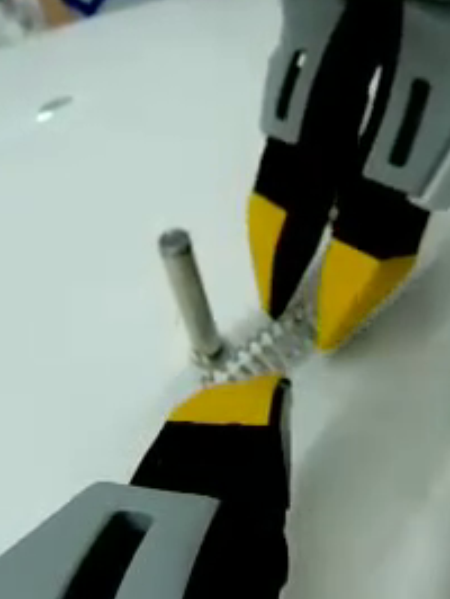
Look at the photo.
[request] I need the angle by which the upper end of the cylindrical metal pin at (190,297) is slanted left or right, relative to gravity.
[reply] 0 degrees
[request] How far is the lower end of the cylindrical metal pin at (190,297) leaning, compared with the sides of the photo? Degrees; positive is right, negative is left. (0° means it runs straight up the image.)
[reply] 18
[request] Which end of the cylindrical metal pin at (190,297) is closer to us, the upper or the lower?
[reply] the upper end
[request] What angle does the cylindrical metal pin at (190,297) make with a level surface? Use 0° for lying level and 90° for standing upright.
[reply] 89 degrees
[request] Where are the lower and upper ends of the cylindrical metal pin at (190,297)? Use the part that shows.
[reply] (213,363) and (171,230)
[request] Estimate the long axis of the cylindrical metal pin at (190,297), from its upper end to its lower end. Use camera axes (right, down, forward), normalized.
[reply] x=0.17, y=0.70, z=0.69
